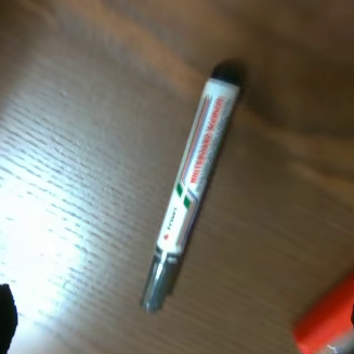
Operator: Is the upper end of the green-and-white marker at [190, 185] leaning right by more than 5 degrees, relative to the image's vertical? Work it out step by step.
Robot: Ends: upper [232, 60]; lower [148, 310]
Result: yep
